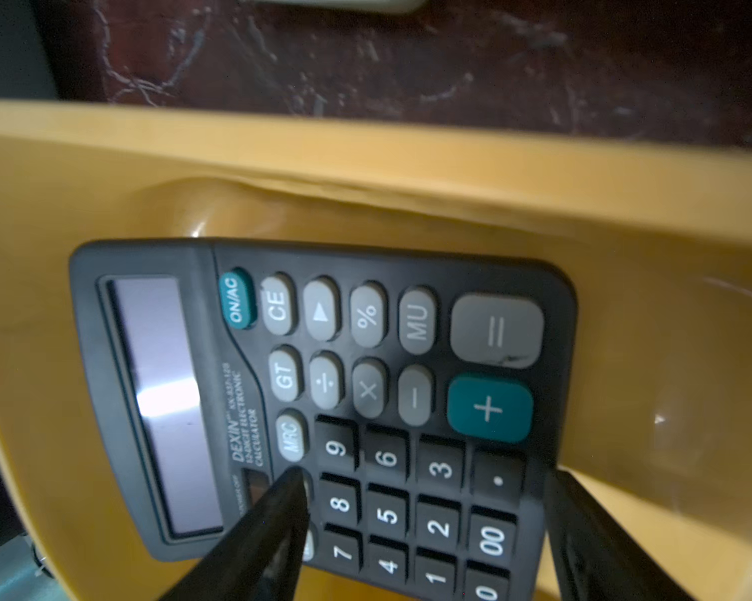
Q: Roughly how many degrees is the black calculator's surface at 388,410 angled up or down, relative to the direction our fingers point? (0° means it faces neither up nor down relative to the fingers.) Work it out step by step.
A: Normal (right, down, forward): [-0.36, 0.25, -0.90]
Fingers: [0.13, -0.46, 0.88]
Result: Up by 13°
